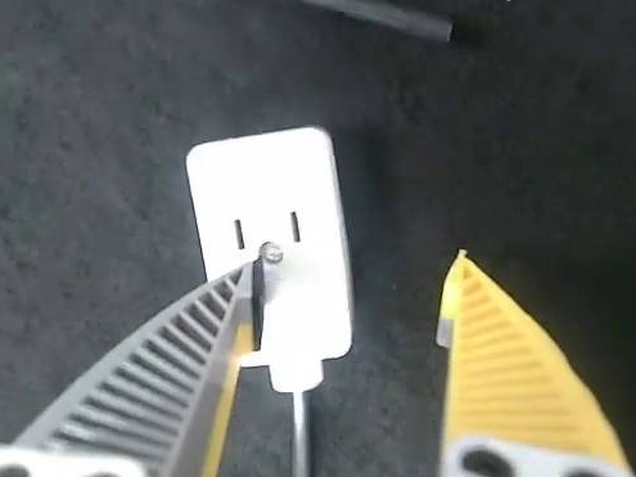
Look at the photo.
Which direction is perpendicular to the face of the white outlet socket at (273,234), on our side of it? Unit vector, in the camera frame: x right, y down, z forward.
x=-0.07, y=0.15, z=-0.99
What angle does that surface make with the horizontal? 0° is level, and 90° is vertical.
2°.
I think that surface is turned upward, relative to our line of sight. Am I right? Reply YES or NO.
NO
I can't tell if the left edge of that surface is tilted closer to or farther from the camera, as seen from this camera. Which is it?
Farther from the camera.
